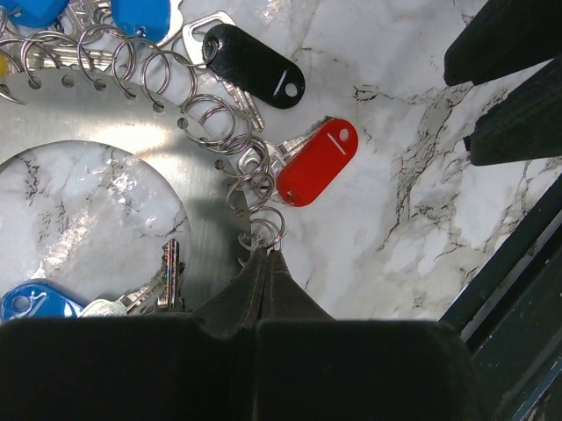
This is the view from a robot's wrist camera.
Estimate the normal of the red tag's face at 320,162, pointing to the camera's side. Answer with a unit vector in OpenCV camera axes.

(0.24, 0.11, -0.96)

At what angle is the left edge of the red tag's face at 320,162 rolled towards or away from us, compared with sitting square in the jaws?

15 degrees towards

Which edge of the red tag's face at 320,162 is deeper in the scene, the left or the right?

right

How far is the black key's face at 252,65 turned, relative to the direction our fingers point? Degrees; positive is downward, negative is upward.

-41

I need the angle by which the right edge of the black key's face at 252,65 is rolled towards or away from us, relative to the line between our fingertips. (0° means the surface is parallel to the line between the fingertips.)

15 degrees away

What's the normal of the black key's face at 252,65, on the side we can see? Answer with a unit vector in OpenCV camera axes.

(0.25, 0.14, -0.96)

